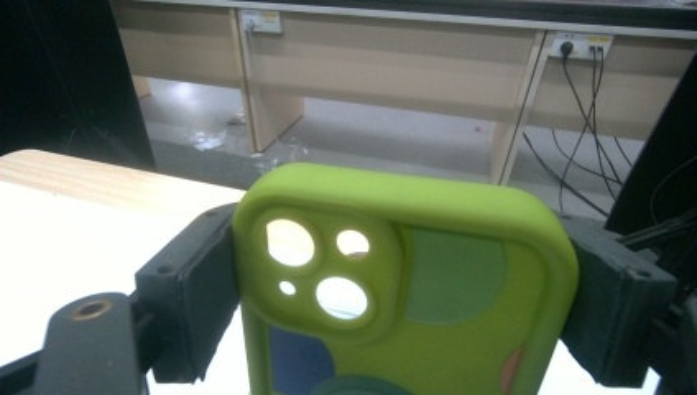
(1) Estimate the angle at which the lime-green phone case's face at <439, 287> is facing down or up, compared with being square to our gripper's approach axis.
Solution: 1° down.
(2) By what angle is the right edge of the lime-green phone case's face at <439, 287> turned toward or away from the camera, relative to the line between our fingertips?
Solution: 10° toward.
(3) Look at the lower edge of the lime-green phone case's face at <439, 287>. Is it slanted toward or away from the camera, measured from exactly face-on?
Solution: Away.
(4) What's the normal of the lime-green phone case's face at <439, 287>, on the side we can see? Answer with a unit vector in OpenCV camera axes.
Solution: (-0.17, 0.31, -0.94)
